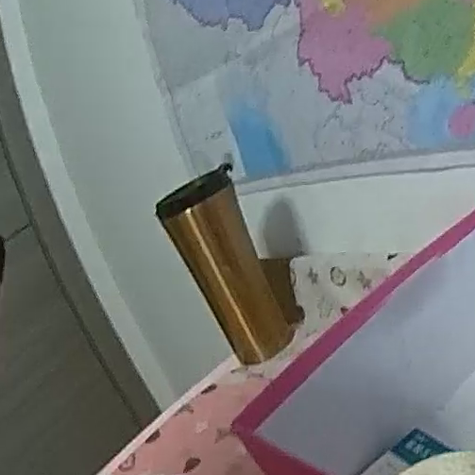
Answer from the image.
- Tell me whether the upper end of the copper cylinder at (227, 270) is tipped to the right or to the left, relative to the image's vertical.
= left
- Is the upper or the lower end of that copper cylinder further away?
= lower
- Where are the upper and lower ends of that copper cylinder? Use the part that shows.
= (187, 182) and (272, 356)
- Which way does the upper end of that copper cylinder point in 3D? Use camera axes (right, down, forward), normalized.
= x=-0.43, y=-0.86, z=-0.26
